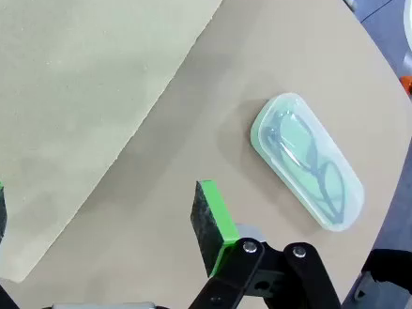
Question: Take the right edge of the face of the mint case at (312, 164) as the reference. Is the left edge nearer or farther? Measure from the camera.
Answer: Nearer.

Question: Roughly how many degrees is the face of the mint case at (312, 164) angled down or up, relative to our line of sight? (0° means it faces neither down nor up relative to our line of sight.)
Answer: 9 degrees down.

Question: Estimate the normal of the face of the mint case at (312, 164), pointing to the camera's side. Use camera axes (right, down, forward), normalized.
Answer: x=0.46, y=0.09, z=-0.88

